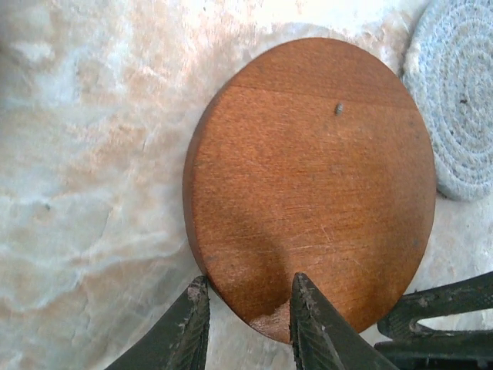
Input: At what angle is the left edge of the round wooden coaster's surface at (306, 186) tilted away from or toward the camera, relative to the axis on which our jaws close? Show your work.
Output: Normal (right, down, forward): (0.43, 0.01, -0.90)
Line between the fingertips: (1.00, -0.01, -0.01)
Result: Toward the camera by 26°.
